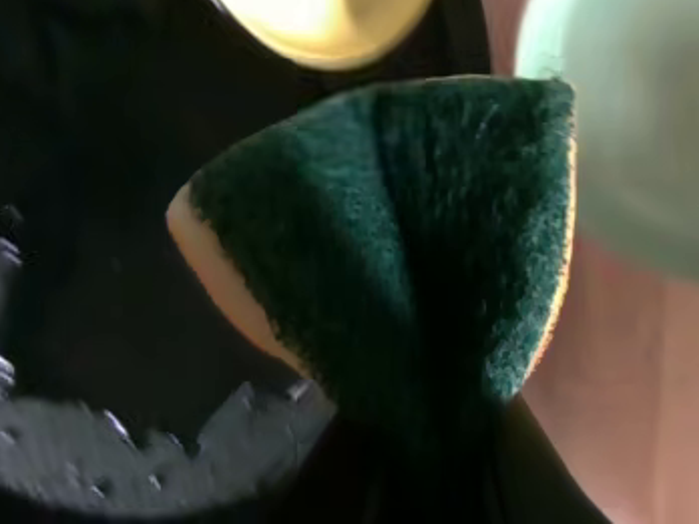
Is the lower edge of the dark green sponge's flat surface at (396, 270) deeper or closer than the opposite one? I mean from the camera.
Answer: closer
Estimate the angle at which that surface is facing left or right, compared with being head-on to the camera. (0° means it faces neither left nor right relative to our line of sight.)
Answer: left by 6°
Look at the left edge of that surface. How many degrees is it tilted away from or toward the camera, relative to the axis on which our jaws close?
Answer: away from the camera by 3°
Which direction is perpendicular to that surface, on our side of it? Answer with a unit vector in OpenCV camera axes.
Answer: x=-0.17, y=-0.23, z=-0.96
